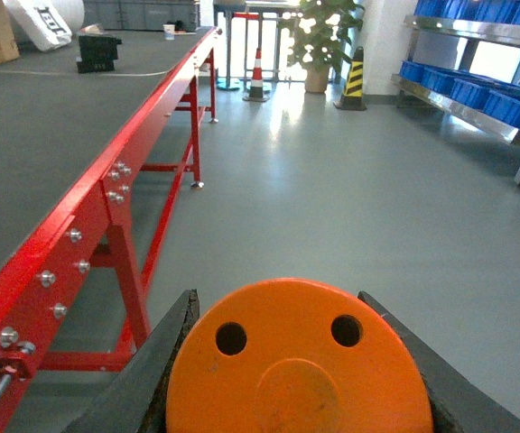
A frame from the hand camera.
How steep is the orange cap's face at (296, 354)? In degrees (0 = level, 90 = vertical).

42 degrees

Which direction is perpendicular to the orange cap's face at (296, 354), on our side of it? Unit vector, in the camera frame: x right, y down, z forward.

x=0.02, y=-0.29, z=-0.96

